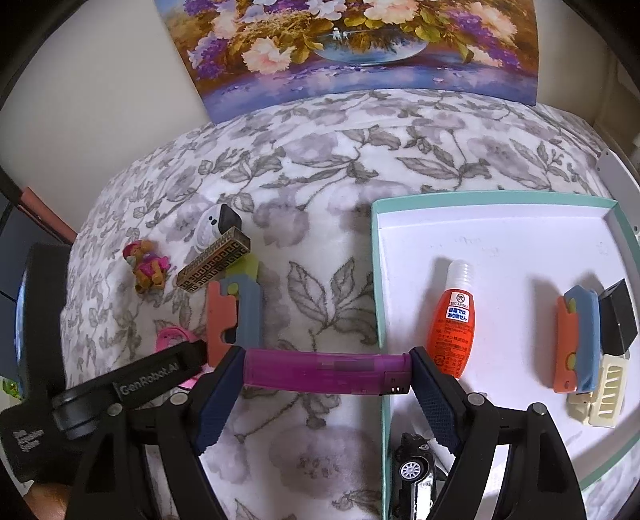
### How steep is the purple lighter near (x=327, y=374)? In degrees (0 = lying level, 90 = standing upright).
5°

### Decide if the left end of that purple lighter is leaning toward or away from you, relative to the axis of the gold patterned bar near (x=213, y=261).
toward

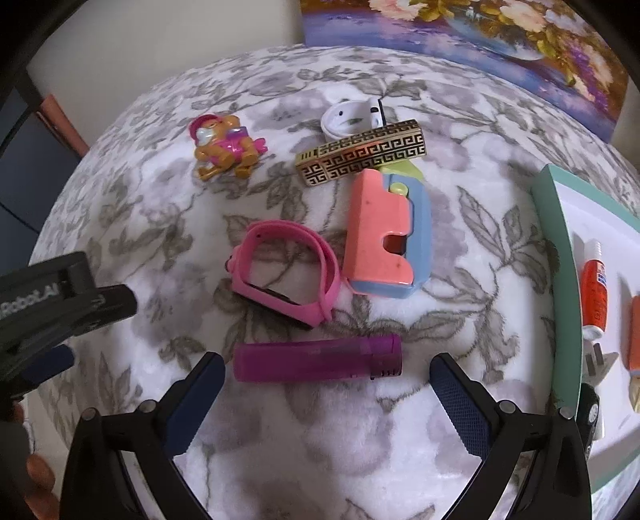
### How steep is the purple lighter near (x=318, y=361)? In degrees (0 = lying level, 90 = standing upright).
1°

